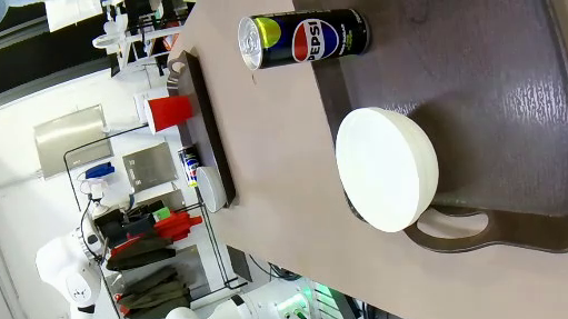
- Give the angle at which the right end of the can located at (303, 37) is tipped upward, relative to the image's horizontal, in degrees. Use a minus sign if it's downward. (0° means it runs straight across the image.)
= 7
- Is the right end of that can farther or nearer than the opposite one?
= farther
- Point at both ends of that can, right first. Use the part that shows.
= (369, 31) and (239, 46)
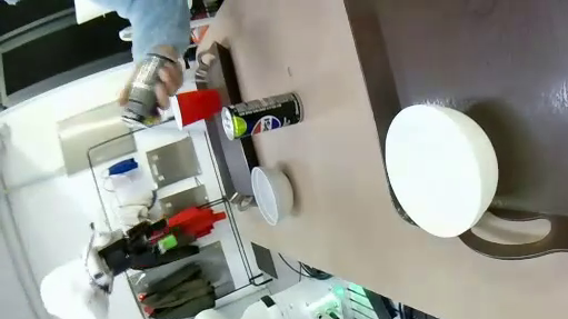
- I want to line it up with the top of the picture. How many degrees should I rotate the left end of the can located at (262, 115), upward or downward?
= turn it up by 13 deg
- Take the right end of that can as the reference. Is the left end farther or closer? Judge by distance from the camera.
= closer
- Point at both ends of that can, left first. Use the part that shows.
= (223, 125) and (302, 107)
